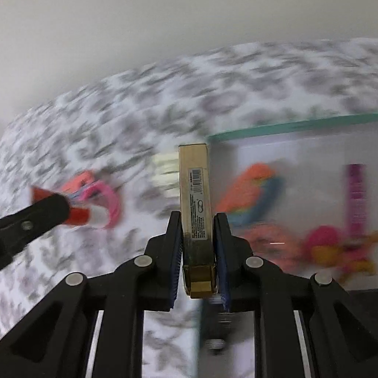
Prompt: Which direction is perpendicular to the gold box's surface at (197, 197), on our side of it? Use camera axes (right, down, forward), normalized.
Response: (-0.07, -0.27, -0.96)

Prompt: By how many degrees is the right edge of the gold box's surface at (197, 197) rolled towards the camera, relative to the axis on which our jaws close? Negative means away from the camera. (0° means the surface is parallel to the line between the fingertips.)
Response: 3

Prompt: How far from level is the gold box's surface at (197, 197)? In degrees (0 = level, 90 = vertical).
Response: 18 degrees

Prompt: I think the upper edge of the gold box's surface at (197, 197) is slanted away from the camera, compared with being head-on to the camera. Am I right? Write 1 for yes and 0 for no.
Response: 1

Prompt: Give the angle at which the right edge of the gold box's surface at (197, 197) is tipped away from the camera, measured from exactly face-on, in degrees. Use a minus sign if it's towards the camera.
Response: -2

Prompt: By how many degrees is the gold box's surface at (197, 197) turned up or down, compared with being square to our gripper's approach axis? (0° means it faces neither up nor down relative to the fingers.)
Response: up by 38 degrees

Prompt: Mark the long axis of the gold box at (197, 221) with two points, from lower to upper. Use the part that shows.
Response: (200, 298) and (193, 143)

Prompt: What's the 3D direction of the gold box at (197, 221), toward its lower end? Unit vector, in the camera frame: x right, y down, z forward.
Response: (0.04, 0.97, -0.25)

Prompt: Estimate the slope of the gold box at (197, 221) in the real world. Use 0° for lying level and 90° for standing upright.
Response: 11 degrees

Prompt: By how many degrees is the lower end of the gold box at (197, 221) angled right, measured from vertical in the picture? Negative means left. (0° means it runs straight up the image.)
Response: 3

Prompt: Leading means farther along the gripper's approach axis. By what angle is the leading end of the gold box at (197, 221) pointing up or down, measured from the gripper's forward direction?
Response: up by 53 degrees

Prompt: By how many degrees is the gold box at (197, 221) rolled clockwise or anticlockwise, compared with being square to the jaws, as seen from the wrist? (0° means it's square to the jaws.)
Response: anticlockwise by 3 degrees

